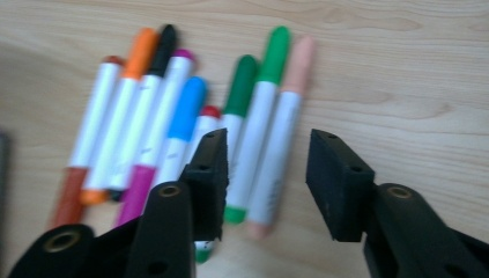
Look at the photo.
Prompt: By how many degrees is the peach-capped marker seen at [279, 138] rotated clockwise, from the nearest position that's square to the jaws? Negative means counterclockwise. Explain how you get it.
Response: Ends: upper [306, 35]; lower [253, 237]
Axis, lower to upper (right, down, forward): [0.28, -0.93, 0.23]
Fingers: [-0.01, -0.31, 0.95]
Result: 19

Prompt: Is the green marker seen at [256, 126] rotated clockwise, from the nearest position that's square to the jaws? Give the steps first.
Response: Ends: upper [283, 26]; lower [229, 222]
Axis, lower to upper (right, down, forward): [0.27, -0.94, 0.23]
Fingers: [-0.01, -0.31, 0.95]
Result: Yes

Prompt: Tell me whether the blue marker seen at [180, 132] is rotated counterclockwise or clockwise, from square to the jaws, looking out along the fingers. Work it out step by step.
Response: Ends: upper [198, 77]; lower [162, 188]
Axis, lower to upper (right, down, forward): [0.23, -0.94, 0.25]
Fingers: [-0.01, -0.31, 0.95]
Result: CW

